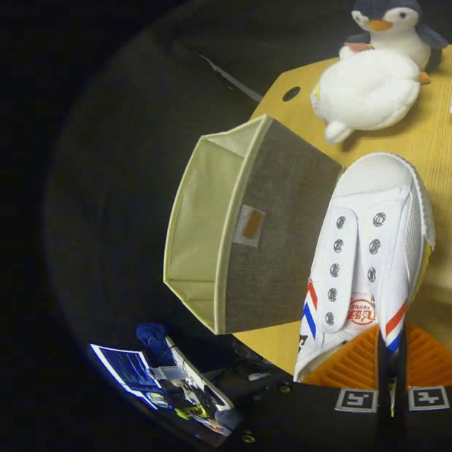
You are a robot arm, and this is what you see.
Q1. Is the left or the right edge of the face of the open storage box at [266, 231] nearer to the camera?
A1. The left edge.

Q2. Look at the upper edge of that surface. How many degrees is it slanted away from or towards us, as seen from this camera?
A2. 9° towards us.

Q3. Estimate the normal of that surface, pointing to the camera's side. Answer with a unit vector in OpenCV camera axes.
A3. [0.55, 0.10, -0.83]

